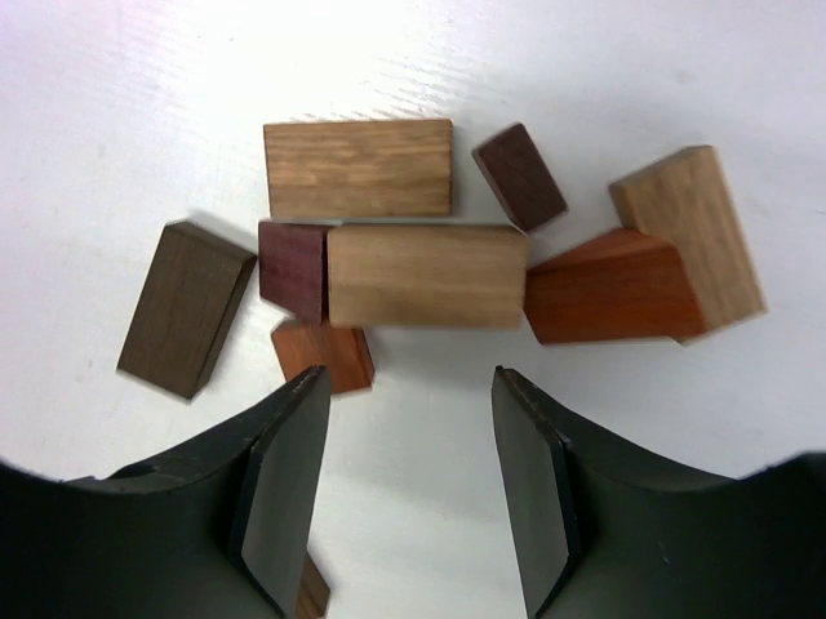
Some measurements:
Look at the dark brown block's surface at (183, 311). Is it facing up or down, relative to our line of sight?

Down

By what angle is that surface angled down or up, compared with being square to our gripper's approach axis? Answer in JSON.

{"direction": "up", "degrees": 34}

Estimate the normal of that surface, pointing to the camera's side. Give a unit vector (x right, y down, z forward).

x=-0.04, y=0.27, z=-0.96

